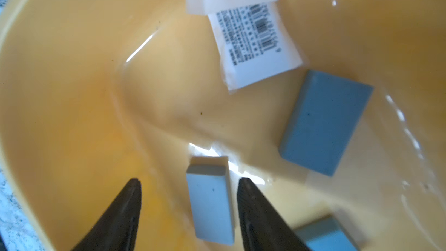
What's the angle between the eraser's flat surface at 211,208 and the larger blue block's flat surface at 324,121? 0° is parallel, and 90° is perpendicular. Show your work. Normal (right, down, forward): (-0.11, 0.39, -0.91)
Other normal: (-0.18, 0.36, -0.92)
Result: 5 deg
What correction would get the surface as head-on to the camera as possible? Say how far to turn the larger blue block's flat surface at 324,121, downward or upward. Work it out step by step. Normal (right, down, forward): (-0.18, 0.36, -0.92)
Result: turn it 20 deg up
